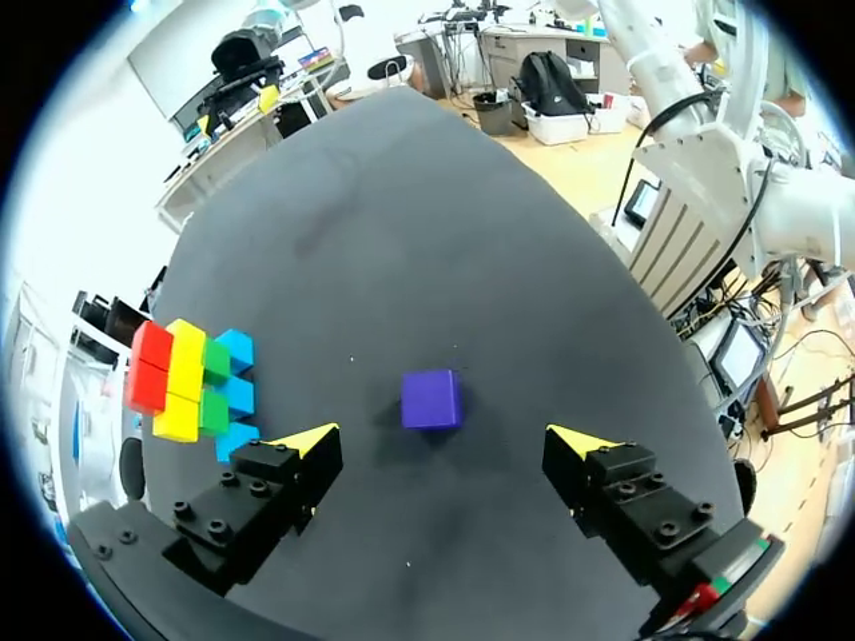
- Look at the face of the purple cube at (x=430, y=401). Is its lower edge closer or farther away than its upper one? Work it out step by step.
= Normal (right, down, forward): (-0.25, -0.43, -0.87)
Result: Closer
